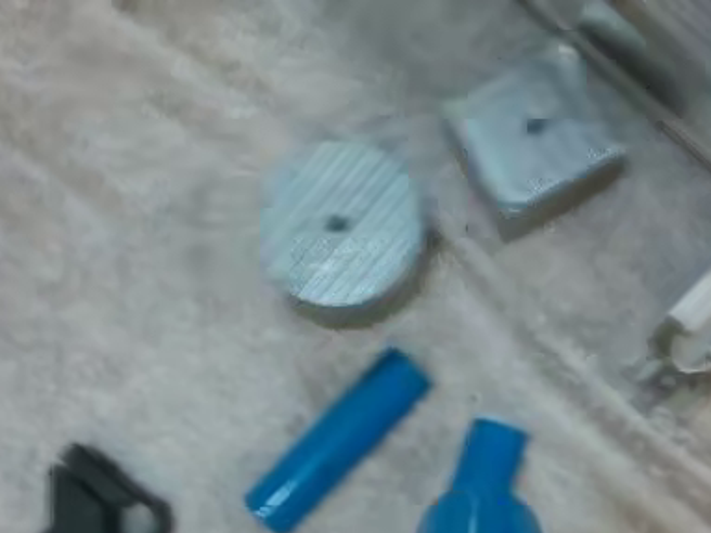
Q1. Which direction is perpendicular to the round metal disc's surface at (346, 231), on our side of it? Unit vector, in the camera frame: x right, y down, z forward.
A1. x=-0.14, y=-0.30, z=-0.94

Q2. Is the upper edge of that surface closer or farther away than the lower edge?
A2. Farther away

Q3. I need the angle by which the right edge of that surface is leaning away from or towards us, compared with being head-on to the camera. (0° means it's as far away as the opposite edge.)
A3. Towards us by 9 degrees

